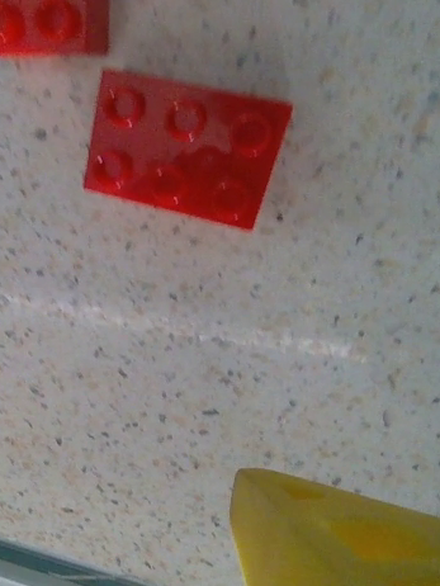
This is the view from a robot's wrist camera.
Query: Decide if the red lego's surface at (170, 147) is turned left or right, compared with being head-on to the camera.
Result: Left
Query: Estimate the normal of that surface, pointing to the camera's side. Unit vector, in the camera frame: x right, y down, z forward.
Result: (-0.09, 0.28, -0.96)
